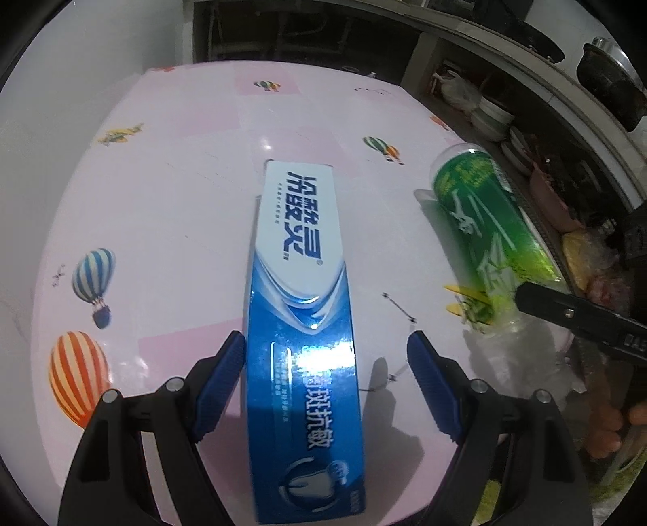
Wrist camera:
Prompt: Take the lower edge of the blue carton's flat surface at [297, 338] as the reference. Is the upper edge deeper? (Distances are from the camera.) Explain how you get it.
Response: Normal (right, down, forward): (0.18, -0.51, -0.84)
Result: yes

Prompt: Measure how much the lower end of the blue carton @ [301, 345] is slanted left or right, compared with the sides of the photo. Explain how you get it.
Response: Ends: lower [309, 524]; upper [302, 161]
Result: right by 1 deg

